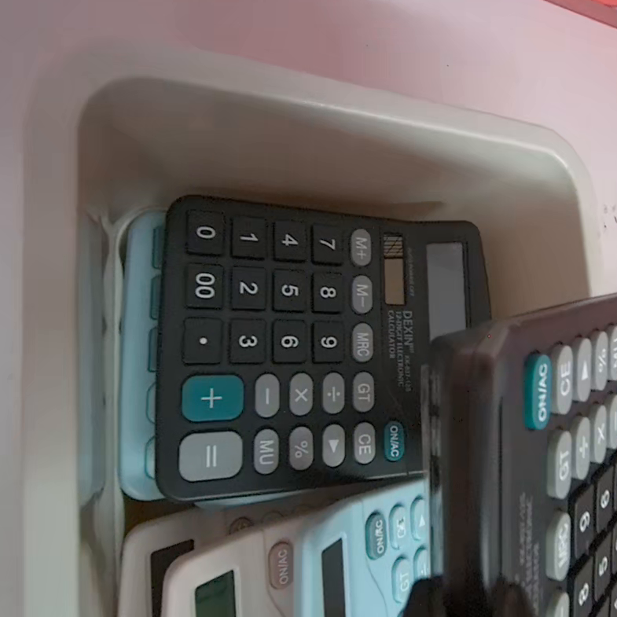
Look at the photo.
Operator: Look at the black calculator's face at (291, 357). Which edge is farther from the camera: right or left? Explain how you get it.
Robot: Normal (right, down, forward): x=0.23, y=-0.16, z=-0.96
Result: Right
